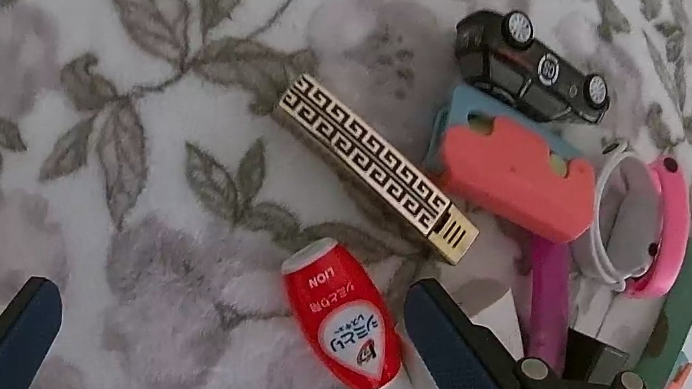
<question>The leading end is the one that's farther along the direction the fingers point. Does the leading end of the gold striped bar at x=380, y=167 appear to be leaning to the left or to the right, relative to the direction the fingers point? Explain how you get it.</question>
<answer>Ends: left x=288, y=87; right x=467, y=251
Axis, right to left (right, down, forward): x=-0.74, y=-0.65, z=-0.16
Fingers: x=-0.28, y=-0.33, z=0.90
Result: to the left</answer>
